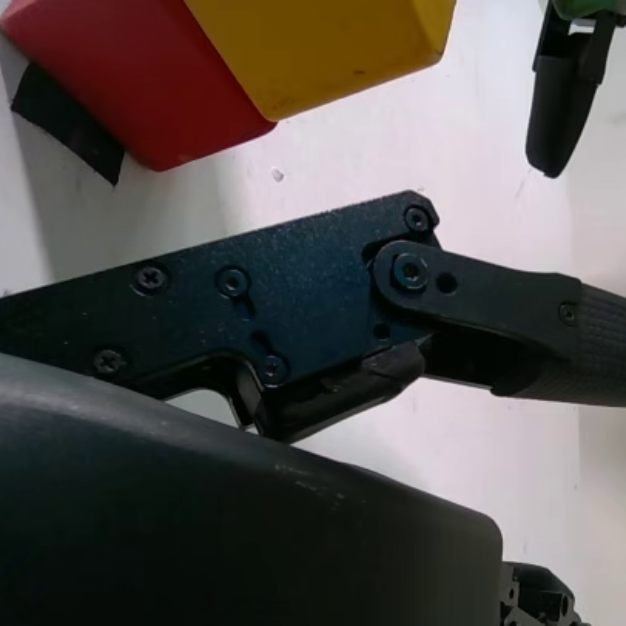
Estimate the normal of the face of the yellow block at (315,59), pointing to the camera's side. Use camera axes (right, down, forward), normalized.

x=-0.24, y=0.76, z=-0.60

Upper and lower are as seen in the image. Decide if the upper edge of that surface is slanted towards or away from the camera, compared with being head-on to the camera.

towards

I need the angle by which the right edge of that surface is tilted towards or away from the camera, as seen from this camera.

17° towards

